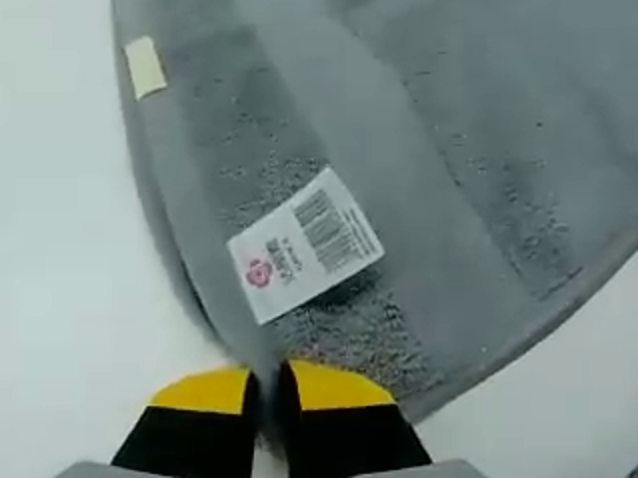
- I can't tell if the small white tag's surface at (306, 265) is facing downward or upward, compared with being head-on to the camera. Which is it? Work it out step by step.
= Normal (right, down, forward): (-0.34, -0.26, -0.90)
Result: Upward.
